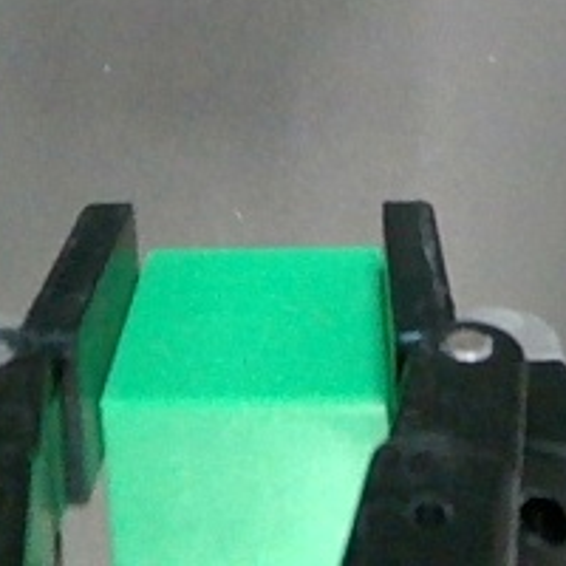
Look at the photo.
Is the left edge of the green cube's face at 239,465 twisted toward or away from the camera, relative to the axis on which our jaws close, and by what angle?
2° away.
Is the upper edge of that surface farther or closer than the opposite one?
Closer.
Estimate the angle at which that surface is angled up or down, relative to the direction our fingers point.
5° down.
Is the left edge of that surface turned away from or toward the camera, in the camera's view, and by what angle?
7° away.
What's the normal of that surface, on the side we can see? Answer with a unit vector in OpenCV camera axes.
[-0.06, 0.50, -0.87]
